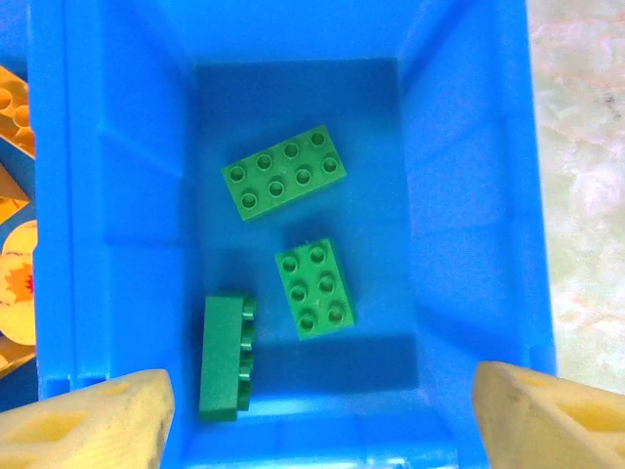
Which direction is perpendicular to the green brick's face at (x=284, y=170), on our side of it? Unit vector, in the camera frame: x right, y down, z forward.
[0.04, -0.06, -1.00]
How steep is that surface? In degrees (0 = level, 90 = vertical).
1°
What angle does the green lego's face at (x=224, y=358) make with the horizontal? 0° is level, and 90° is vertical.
3°
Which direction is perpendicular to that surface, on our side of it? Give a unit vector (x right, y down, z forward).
[0.08, -0.07, -0.99]
